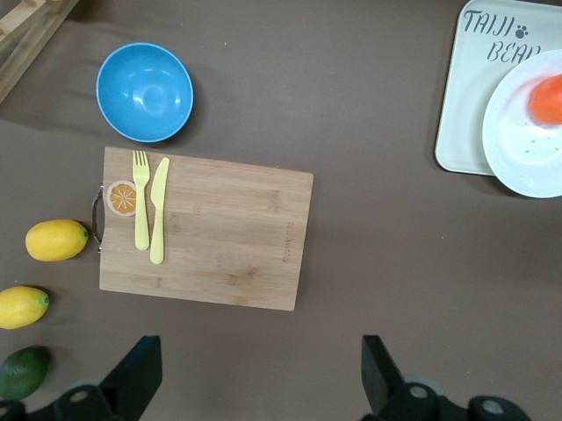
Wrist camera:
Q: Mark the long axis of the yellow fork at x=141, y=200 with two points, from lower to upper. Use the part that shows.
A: x=141, y=249 and x=140, y=151
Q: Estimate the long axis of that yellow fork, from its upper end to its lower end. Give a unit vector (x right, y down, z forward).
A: x=-0.06, y=0.98, z=0.16
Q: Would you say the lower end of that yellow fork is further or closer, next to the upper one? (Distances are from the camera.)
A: further
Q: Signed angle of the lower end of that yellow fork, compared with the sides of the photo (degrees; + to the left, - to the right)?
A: 0
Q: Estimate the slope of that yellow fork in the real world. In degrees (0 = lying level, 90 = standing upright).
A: 0 degrees
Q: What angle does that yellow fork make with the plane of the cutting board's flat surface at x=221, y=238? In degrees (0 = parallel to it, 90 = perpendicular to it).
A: 0 degrees
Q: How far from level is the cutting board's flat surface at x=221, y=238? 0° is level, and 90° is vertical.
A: 0 degrees
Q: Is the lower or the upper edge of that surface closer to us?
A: the upper edge
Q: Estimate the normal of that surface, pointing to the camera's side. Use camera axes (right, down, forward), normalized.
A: x=0.03, y=0.16, z=-0.99
